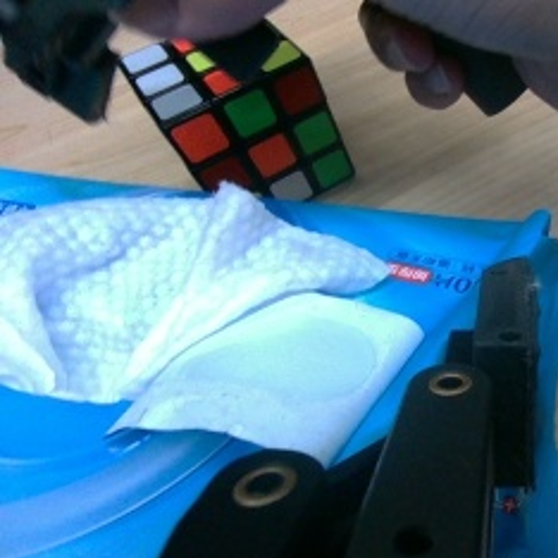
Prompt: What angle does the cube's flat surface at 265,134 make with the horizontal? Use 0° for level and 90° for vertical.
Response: 89°

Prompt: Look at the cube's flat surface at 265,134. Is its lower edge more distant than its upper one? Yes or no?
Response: yes

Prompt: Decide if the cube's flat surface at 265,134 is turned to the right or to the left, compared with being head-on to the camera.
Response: right

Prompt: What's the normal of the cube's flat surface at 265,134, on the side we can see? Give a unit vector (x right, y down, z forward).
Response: x=0.35, y=0.60, z=-0.71

